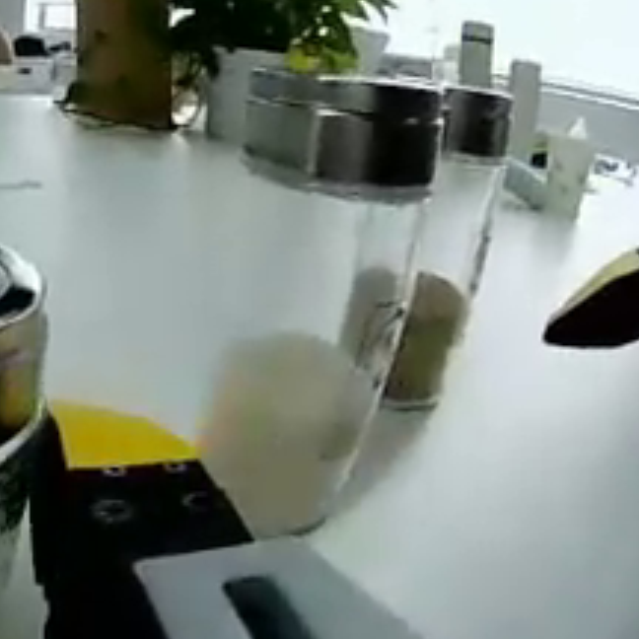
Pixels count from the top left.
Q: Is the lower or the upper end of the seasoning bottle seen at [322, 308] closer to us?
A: the upper end
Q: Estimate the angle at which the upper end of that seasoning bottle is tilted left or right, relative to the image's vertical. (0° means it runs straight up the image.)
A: 14° right
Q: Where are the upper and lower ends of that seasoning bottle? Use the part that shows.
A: [357, 75] and [247, 531]
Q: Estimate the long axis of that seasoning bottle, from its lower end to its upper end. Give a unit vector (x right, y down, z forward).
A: [0.21, -0.91, -0.36]
